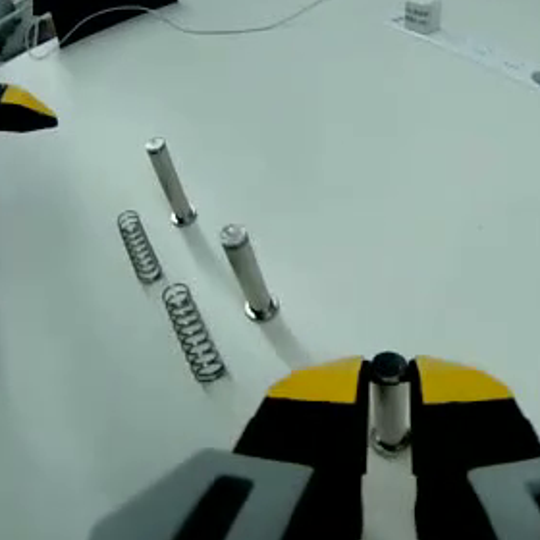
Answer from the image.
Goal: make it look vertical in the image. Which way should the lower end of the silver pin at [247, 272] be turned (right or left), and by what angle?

turn it left by 22°

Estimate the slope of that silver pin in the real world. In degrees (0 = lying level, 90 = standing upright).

89°

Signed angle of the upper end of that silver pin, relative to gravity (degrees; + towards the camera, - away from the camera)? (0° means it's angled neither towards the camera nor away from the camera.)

1

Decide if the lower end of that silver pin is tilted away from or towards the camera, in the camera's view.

away

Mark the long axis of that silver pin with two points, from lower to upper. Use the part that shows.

[267, 320] and [229, 224]

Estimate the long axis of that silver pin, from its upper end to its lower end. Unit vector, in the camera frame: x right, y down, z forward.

[0.18, 0.57, 0.80]

